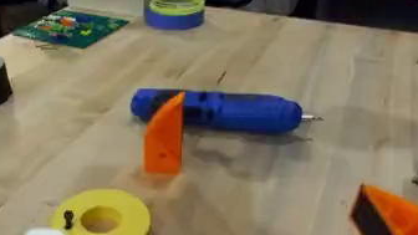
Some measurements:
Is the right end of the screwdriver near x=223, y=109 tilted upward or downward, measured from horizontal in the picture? down
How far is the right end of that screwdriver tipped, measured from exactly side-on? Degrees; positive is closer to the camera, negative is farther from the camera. 6
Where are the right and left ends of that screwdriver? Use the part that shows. x=320, y=124 and x=132, y=95
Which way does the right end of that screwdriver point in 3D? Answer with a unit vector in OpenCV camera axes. (0.98, 0.16, -0.13)
